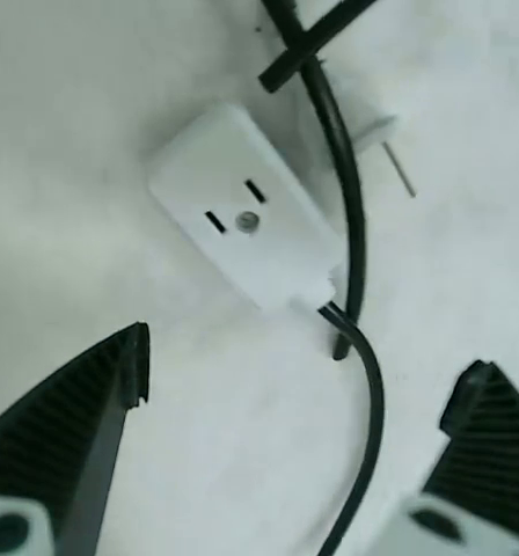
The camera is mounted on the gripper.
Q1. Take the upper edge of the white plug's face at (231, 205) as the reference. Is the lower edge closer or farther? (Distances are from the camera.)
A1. Farther.

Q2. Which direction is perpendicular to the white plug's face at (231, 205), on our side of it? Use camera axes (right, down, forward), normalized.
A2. (0.11, 0.42, -0.90)

